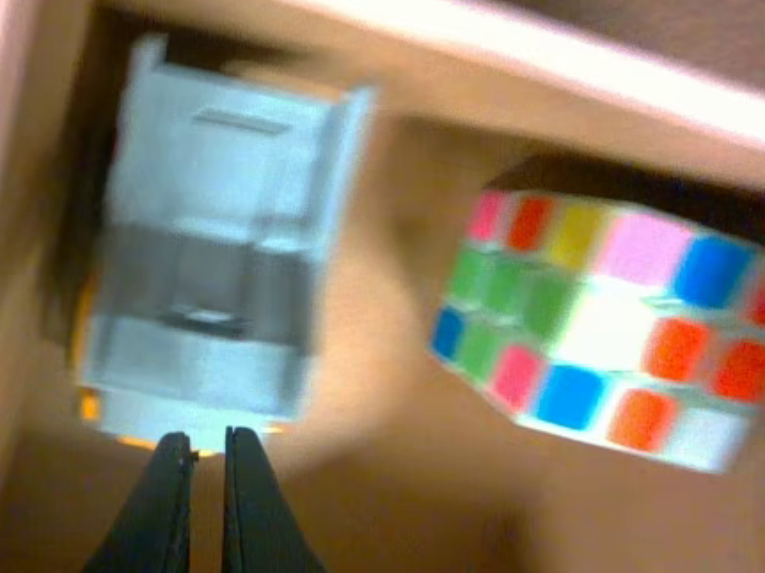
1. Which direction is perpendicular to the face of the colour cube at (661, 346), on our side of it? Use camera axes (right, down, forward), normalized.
[0.34, 0.28, -0.90]
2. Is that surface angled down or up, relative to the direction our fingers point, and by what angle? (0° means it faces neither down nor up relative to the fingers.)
12° up
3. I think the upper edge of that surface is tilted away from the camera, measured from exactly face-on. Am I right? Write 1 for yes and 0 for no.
0
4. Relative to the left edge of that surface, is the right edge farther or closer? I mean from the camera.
farther
